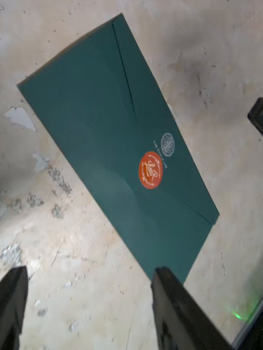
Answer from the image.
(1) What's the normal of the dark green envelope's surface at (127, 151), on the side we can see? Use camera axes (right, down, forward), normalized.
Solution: (0.66, 0.05, -0.75)
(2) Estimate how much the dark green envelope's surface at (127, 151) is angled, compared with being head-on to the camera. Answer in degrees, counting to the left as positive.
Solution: -41
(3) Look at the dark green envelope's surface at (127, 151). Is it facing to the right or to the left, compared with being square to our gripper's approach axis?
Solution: Right
